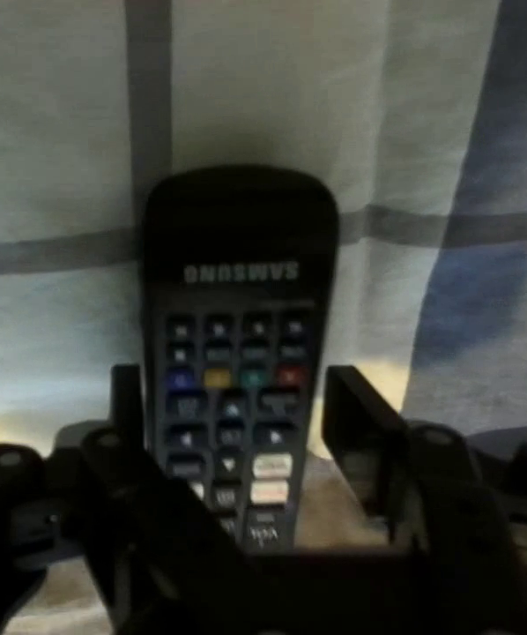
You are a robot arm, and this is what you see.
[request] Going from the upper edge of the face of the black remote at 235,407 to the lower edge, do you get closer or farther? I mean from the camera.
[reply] farther
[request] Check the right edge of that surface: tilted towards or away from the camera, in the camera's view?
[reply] away
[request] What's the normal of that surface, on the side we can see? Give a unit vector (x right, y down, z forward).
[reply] (0.20, 0.50, -0.84)
